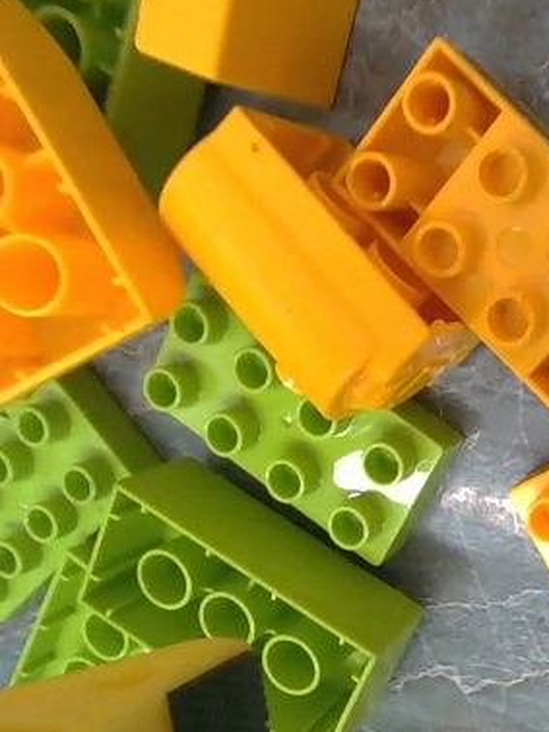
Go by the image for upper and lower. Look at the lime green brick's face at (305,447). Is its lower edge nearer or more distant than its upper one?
More distant.
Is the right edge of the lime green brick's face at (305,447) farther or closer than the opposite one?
Closer.
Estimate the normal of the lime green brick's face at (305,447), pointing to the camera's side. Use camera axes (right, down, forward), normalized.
[-0.61, 0.16, -0.77]
